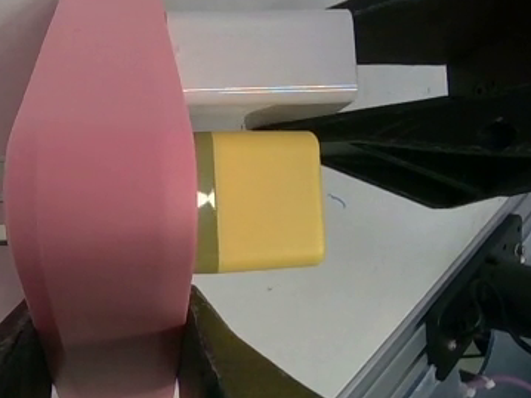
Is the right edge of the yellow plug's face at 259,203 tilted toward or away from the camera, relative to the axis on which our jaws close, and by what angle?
Away by 3°
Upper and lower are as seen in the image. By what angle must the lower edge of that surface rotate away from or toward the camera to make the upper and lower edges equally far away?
Turn it toward the camera by 1°
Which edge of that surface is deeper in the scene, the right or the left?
Right
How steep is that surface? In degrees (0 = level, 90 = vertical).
39°
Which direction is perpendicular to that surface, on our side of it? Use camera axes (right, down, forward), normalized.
x=0.26, y=0.01, z=-0.97
